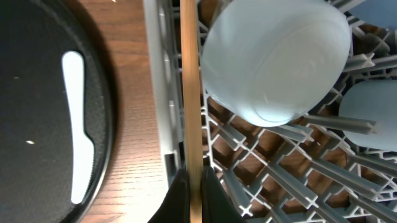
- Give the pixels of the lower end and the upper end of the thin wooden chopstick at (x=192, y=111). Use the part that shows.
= (x=196, y=222) and (x=188, y=0)
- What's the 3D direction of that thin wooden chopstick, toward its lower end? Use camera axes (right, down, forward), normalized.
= (0.04, 1.00, 0.05)
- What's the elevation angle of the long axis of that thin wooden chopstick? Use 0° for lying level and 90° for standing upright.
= 0°
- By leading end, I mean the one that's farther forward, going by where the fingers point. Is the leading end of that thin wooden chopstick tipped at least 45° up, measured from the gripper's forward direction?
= yes
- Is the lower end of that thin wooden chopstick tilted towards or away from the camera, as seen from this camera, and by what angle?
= away from the camera by 4°
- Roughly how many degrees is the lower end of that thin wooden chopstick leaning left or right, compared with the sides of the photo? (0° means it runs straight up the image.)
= right by 2°
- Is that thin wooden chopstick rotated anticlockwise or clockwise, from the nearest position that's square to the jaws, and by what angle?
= anticlockwise by 3°
